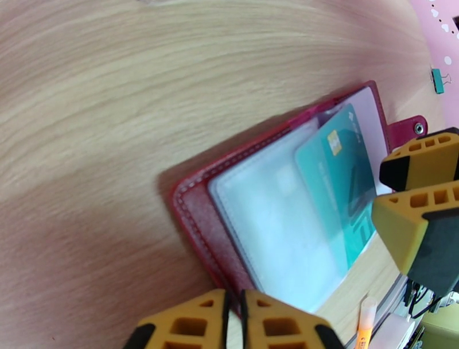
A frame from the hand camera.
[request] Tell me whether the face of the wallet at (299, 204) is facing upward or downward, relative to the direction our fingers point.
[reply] Up
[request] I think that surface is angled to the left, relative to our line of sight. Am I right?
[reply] Nope
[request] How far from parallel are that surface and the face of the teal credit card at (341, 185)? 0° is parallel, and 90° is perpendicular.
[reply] 1 degree
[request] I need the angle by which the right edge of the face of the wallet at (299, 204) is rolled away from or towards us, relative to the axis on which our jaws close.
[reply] Away by 28 degrees
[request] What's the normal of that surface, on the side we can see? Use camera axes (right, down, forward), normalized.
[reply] (0.47, 0.01, -0.88)
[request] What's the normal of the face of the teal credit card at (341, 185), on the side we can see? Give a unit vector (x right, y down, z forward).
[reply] (0.48, 0.01, -0.88)
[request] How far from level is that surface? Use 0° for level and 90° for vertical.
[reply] 3 degrees
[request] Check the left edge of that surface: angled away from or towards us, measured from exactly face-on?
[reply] Towards
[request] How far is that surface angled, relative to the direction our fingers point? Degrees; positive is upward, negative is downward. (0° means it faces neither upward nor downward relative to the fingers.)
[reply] 26
